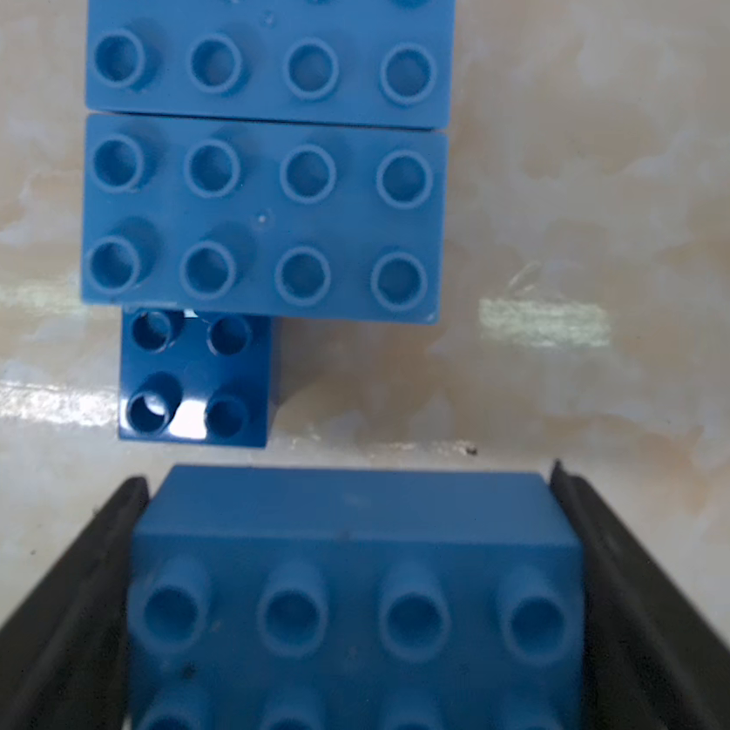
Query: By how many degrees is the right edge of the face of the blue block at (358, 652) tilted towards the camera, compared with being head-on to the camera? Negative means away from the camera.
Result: -1
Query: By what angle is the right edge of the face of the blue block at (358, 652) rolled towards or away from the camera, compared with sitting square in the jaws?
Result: Away from the camera by 1 degree
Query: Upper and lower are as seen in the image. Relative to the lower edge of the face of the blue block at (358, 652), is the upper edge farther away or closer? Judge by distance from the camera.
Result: Closer
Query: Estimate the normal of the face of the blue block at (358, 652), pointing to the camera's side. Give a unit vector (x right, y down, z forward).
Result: x=0.03, y=0.24, z=-0.97
